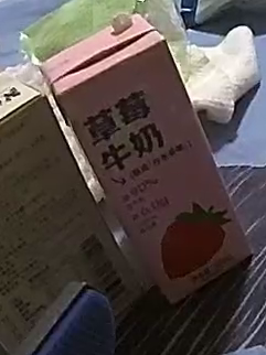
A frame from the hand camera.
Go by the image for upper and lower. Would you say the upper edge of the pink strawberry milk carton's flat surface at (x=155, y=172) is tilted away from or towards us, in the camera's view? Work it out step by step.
Normal (right, down, forward): x=0.32, y=0.44, z=-0.84
Result: towards

